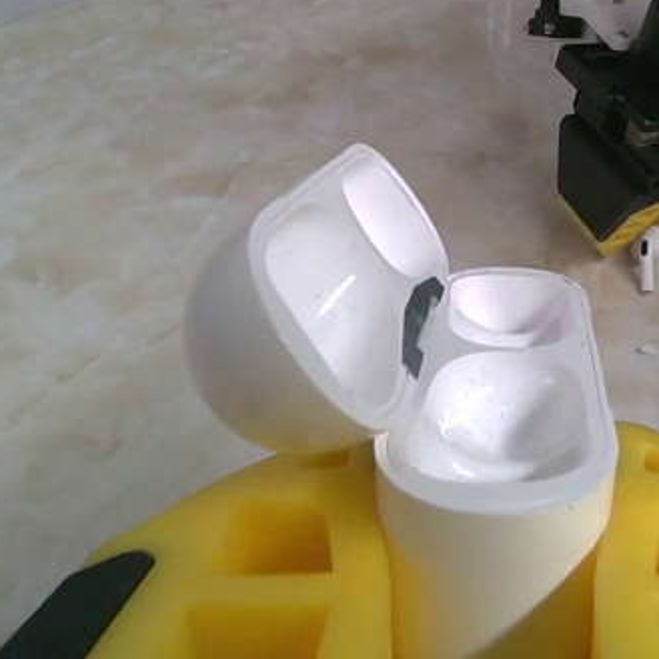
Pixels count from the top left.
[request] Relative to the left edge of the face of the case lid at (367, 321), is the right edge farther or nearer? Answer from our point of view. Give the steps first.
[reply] Normal (right, down, forward): x=0.77, y=-0.49, z=-0.41
Result: Farther
